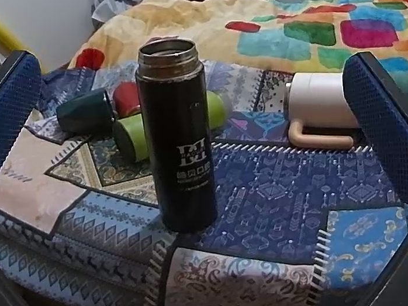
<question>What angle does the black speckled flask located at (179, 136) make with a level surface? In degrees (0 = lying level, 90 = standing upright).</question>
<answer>88 degrees</answer>
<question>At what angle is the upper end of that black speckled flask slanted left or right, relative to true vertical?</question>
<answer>0 degrees</answer>
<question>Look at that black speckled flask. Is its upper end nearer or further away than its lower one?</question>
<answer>nearer</answer>
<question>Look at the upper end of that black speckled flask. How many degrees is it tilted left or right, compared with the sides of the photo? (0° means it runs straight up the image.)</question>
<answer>left by 6 degrees</answer>
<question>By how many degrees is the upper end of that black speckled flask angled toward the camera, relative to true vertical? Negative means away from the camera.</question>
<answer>-2</answer>
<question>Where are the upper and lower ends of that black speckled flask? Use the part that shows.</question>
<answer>(169, 38) and (190, 232)</answer>
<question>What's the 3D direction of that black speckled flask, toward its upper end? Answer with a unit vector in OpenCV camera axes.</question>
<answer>x=-0.07, y=-0.84, z=-0.53</answer>
